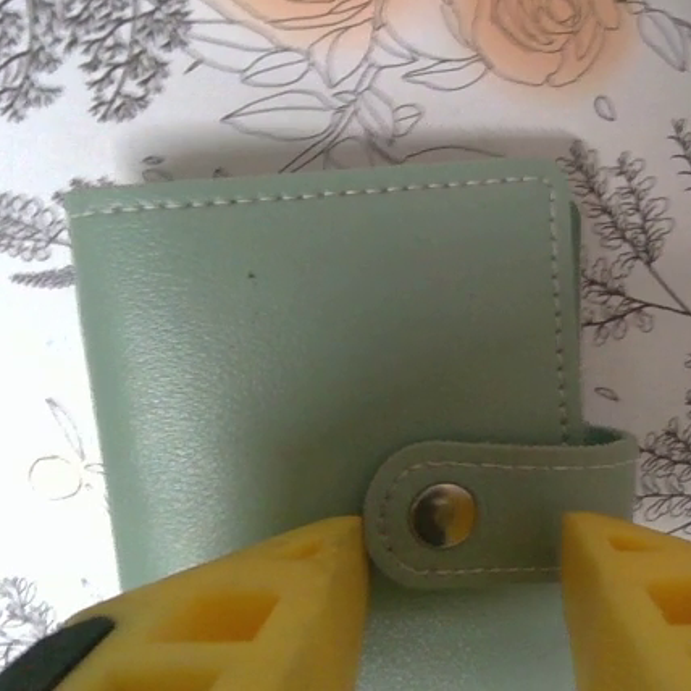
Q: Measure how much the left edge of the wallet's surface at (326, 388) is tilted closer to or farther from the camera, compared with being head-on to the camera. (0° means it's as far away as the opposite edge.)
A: 7 deg farther
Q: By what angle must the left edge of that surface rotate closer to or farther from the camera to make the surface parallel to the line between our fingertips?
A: turn it 4 deg farther from the camera
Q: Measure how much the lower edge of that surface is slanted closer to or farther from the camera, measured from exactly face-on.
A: 12 deg farther
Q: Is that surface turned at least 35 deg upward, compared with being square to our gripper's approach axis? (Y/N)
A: N
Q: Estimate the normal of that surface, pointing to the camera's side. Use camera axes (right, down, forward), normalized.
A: [-0.10, 0.14, -0.99]
